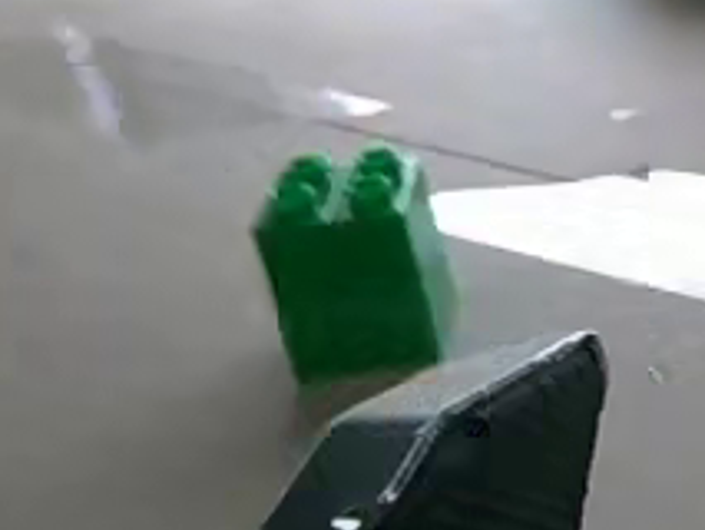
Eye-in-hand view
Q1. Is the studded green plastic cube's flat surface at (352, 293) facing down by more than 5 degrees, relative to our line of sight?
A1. Yep

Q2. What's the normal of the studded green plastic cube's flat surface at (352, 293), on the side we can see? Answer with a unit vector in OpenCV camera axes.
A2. (-0.08, 0.38, -0.92)

